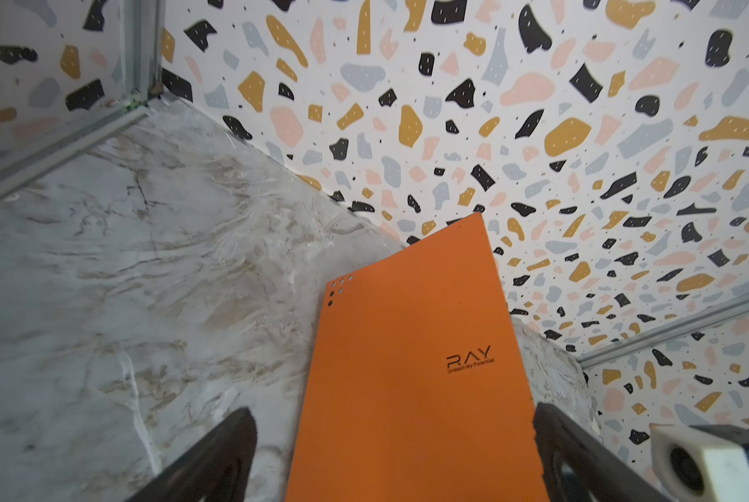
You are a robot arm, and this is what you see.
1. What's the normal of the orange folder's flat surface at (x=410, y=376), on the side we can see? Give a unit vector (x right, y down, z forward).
[-0.68, -0.54, -0.49]
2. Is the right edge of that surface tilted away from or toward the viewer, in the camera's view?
Toward the viewer.
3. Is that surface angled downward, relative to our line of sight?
Nope.
